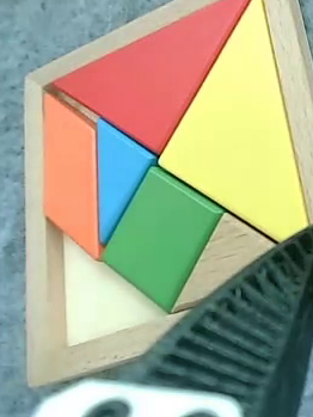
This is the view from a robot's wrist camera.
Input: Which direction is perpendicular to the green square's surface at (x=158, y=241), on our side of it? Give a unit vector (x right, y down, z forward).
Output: (-0.68, -0.15, -0.72)
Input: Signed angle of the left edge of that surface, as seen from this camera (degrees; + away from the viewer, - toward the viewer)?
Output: 43
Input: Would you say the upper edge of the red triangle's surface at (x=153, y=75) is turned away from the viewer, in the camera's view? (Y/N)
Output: Y
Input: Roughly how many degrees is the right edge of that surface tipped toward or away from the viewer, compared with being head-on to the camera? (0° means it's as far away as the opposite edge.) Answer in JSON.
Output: {"direction": "toward", "degrees": 45}
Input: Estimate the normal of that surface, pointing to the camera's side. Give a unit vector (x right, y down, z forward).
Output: (-0.67, -0.18, -0.72)
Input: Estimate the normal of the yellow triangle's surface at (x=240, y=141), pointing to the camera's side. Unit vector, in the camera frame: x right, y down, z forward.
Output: (-0.65, -0.17, -0.74)
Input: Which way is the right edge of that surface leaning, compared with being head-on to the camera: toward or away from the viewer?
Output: Toward
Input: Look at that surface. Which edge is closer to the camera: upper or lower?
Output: Lower
